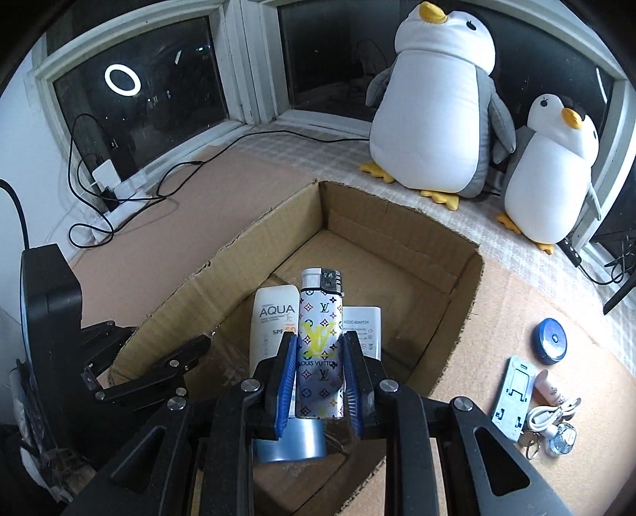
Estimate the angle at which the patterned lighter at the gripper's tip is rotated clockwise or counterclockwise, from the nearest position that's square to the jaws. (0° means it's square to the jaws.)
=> CW by 2 deg
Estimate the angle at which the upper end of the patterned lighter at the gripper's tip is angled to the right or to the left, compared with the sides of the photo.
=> Right by 1 deg
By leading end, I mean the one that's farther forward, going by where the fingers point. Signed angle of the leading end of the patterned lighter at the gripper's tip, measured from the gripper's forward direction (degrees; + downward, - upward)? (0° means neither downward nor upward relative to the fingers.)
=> -51
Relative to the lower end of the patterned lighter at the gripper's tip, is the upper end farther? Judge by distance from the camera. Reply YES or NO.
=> YES
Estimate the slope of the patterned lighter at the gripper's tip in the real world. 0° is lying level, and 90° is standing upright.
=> 11 deg
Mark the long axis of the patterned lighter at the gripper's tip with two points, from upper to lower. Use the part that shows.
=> [321, 268] and [317, 418]
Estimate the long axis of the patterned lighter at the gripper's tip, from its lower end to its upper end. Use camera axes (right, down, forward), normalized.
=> x=0.02, y=-0.88, z=0.47
